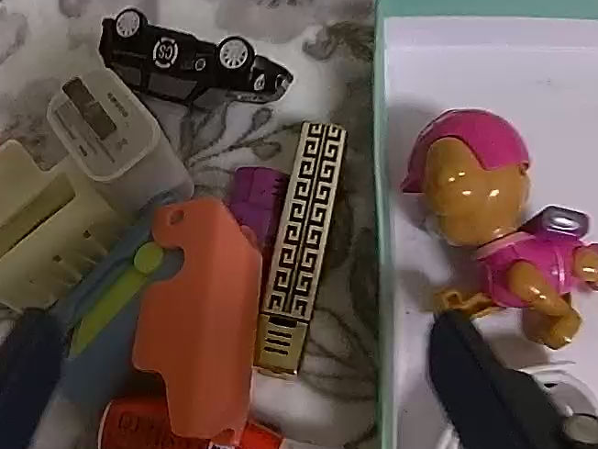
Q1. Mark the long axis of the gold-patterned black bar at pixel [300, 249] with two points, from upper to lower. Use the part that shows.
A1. [324, 122] and [272, 376]

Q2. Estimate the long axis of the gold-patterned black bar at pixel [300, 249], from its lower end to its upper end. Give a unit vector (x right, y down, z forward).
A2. x=0.19, y=-0.93, z=0.31

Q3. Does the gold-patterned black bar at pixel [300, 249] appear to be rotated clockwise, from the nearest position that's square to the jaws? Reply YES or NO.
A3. YES

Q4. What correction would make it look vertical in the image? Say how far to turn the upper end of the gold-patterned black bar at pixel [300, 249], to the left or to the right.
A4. turn it 11° left

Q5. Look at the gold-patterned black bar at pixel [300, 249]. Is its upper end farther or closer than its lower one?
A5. farther

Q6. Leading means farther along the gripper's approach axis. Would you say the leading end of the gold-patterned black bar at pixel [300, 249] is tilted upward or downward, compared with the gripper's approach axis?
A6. up

